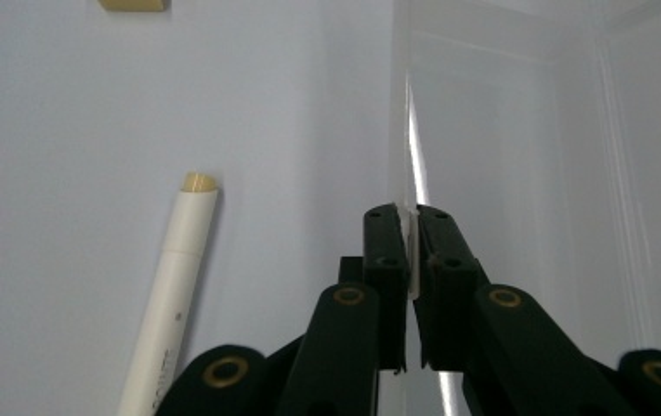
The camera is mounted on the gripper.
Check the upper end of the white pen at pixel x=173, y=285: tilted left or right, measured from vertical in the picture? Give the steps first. Ends: upper x=201, y=174; lower x=140, y=415
Result: Right.
